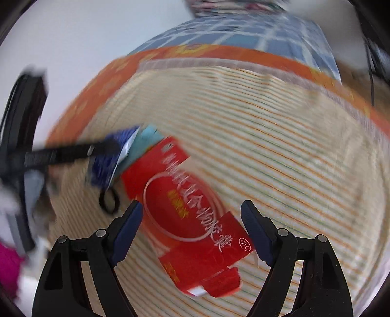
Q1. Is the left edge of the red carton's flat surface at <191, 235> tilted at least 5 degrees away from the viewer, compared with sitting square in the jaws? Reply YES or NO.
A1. YES

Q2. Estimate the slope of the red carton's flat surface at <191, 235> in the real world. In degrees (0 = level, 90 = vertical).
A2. 6 degrees

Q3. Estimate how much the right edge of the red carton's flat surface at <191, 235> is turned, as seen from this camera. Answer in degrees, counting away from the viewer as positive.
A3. -14

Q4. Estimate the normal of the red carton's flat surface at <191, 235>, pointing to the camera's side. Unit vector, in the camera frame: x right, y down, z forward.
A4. x=-0.21, y=-0.35, z=-0.91

